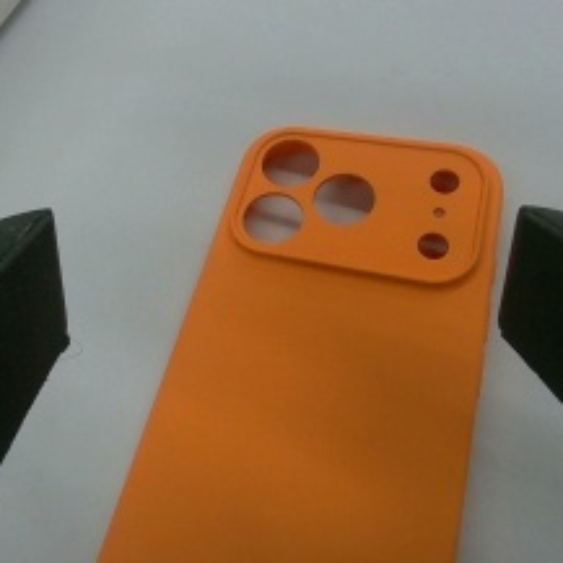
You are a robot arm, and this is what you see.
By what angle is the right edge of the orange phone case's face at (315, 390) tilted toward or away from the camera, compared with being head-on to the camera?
4° toward the camera
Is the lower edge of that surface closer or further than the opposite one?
Closer
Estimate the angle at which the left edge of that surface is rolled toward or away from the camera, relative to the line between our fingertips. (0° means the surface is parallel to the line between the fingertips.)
11° away from the camera
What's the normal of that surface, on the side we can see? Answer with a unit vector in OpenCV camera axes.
[-0.12, -0.43, -0.90]
